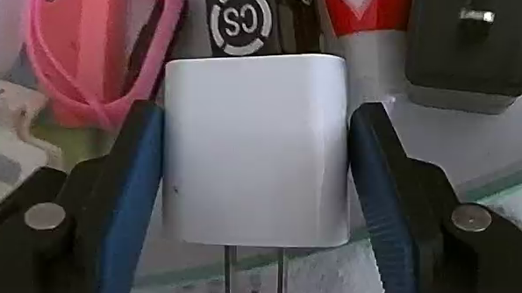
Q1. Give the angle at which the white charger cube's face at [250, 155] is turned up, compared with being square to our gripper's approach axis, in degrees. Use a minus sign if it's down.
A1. 39

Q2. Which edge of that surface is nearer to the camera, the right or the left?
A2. right

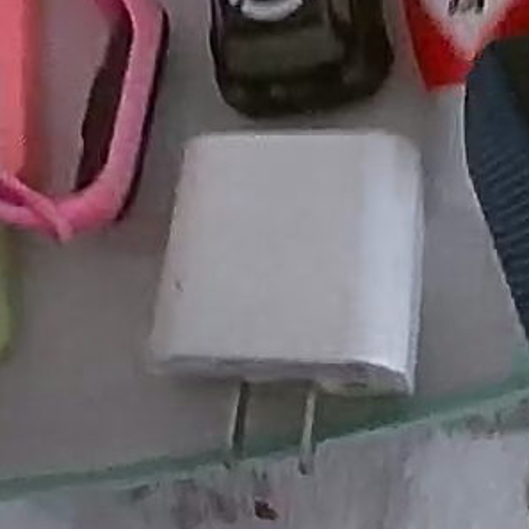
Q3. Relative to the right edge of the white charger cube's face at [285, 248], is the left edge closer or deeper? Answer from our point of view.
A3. deeper

